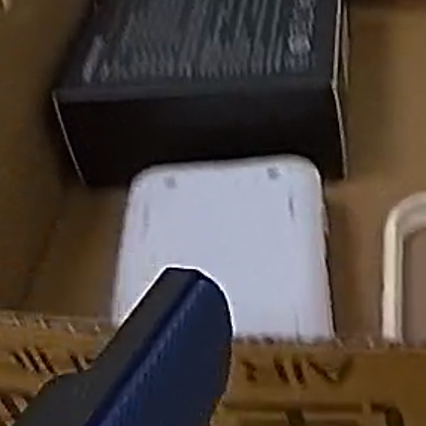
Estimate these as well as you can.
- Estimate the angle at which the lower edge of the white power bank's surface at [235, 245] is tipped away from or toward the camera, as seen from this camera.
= toward by 42°
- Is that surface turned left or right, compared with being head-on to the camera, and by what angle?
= left by 15°
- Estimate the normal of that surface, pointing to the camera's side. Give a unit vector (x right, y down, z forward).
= x=-0.20, y=-0.69, z=-0.70
